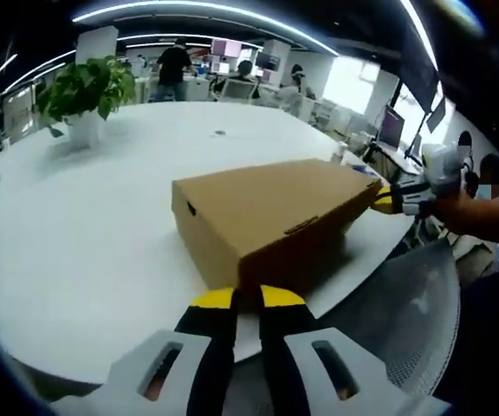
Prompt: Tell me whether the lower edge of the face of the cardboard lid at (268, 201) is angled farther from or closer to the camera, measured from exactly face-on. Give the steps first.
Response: Normal (right, down, forward): x=0.08, y=-0.86, z=-0.51
Result: closer to the camera

